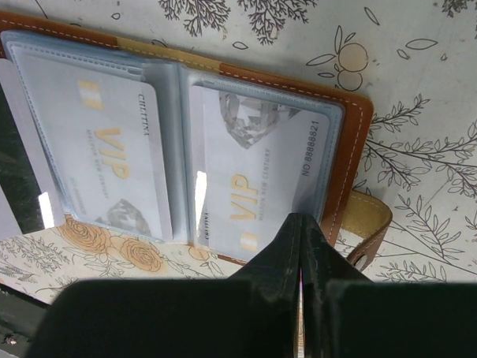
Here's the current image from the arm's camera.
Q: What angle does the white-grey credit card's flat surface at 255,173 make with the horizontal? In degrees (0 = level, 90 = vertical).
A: 2 deg
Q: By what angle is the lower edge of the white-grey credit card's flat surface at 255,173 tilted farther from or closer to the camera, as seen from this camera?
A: 35 deg farther
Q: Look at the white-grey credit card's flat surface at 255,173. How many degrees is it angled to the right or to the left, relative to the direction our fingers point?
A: 13 deg left
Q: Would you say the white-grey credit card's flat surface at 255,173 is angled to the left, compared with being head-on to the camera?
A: yes
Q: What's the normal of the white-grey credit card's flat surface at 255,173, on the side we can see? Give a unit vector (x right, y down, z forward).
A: (-0.36, 0.55, -0.75)
